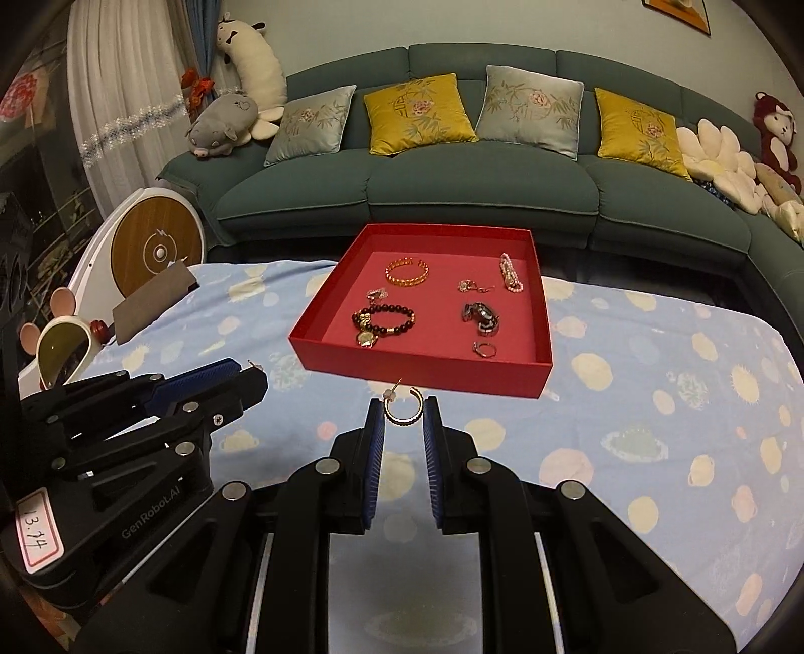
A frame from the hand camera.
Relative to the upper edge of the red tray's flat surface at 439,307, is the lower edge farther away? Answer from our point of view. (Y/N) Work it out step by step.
Normal (right, down, forward): x=-0.11, y=-0.71, z=-0.69
Result: N
